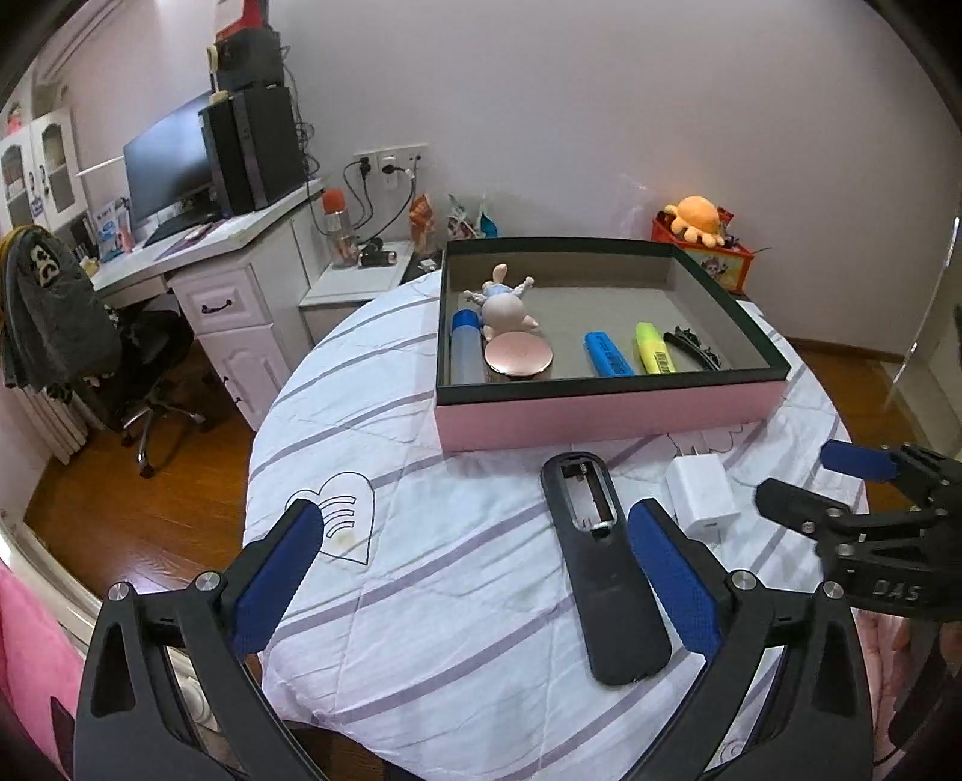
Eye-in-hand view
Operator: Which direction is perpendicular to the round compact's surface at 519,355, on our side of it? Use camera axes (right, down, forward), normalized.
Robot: [-0.05, -0.69, -0.72]
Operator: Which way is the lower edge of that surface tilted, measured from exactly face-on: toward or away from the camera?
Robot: Toward
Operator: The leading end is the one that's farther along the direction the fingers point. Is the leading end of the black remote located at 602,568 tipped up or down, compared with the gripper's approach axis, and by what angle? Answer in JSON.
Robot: {"direction": "up", "degrees": 29}
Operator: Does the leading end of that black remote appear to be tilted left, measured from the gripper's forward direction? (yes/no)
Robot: Yes
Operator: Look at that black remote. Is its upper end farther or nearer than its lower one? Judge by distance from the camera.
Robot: Farther
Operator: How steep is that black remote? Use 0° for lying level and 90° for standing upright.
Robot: 1 deg
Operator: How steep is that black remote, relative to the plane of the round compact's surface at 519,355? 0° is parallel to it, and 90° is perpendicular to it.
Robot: 2 deg
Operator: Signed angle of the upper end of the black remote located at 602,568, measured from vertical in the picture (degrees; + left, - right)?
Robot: 18
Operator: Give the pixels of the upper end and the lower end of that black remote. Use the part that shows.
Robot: 562,453 and 636,682
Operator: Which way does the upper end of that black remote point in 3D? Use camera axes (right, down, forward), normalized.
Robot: [-0.16, -0.68, 0.71]
